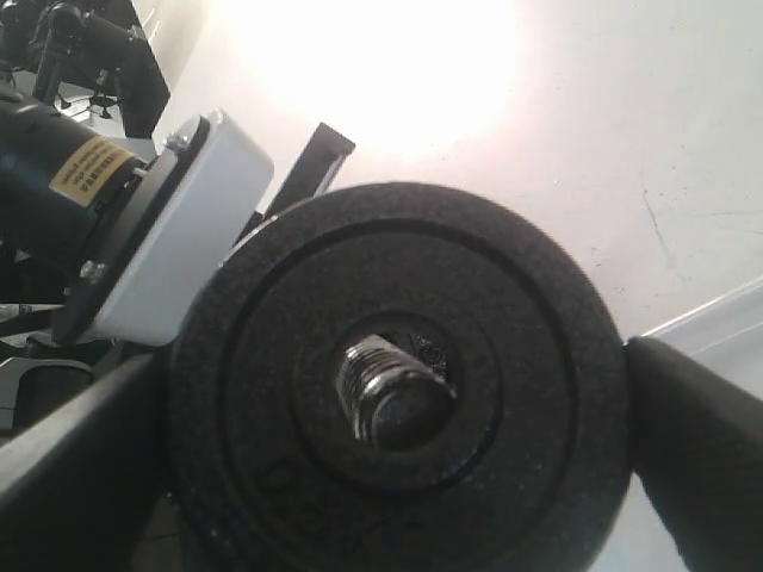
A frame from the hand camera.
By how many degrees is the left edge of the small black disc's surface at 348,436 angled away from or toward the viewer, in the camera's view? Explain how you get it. Normal (right, down, forward): x=0.05, y=-0.17, z=-0.98
Result: 0°
